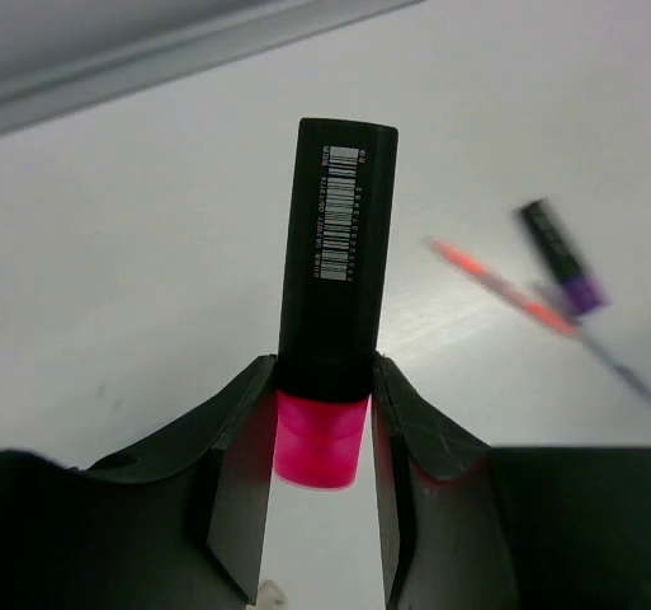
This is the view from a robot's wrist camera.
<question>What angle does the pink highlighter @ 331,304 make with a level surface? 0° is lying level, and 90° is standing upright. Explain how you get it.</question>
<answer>Ends: upper 349,121; lower 312,488
Axis, lower to upper (right, down, forward): [0.10, -0.97, -0.21]
Up: [0.08, -0.12, -0.99]
Result: 20°</answer>
